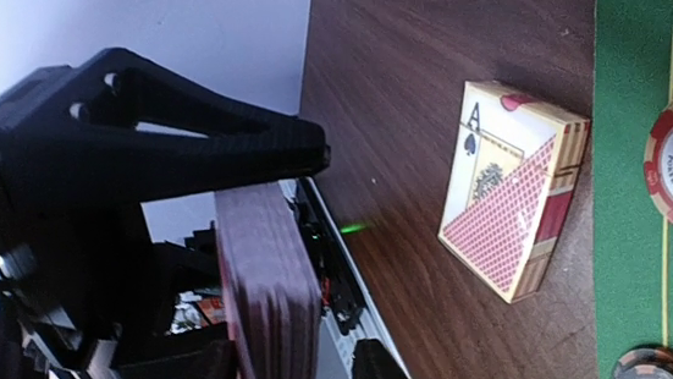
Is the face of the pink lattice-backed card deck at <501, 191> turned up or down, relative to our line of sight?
down

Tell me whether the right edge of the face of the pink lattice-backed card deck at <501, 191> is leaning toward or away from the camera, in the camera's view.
toward

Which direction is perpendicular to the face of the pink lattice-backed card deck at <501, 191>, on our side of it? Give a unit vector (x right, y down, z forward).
(-0.92, 0.13, -0.38)

